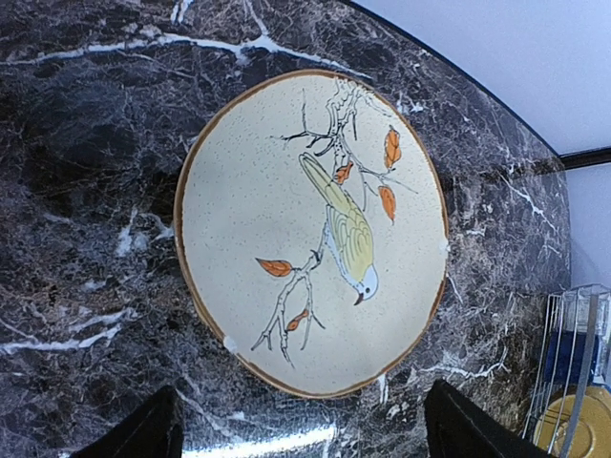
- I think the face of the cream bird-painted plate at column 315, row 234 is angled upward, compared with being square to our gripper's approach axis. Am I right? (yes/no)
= yes
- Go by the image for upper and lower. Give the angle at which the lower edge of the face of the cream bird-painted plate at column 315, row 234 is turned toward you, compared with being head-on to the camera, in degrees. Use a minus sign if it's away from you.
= 4
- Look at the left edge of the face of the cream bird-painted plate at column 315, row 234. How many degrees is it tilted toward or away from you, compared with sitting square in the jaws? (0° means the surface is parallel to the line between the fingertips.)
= toward by 32°
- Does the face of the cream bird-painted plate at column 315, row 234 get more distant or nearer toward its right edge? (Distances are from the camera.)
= more distant
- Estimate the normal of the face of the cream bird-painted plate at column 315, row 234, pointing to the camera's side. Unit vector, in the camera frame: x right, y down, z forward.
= x=0.53, y=-0.07, z=-0.84
